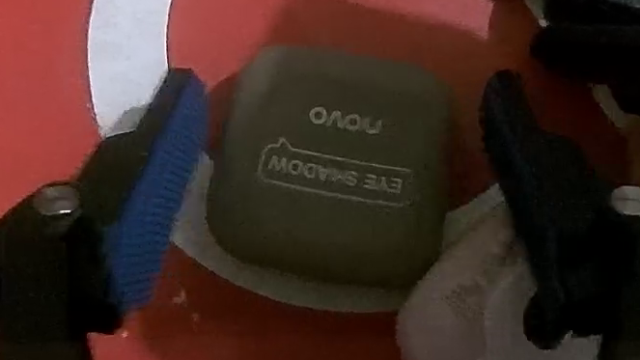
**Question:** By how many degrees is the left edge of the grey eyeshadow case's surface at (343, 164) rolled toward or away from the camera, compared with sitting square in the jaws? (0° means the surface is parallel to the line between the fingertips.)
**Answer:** Toward the camera by 3 degrees

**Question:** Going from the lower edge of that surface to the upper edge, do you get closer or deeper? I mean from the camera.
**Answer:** Deeper

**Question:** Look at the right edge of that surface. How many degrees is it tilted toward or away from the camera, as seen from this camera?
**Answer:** Away from the camera by 4 degrees

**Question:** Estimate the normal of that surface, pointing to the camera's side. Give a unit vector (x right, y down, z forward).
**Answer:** x=0.04, y=-0.12, z=-0.99

